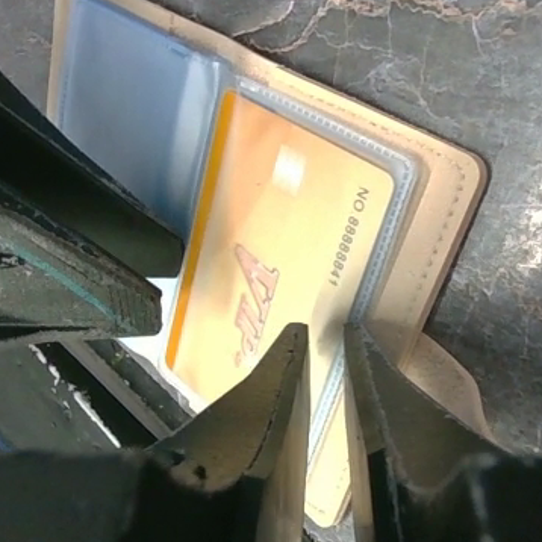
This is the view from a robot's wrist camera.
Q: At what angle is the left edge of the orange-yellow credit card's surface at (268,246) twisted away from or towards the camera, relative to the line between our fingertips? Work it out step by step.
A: Normal (right, down, forward): [-0.68, 0.11, -0.72]
Line between the fingertips: [1.00, 0.00, -0.10]
Result: Away from the camera by 37°.
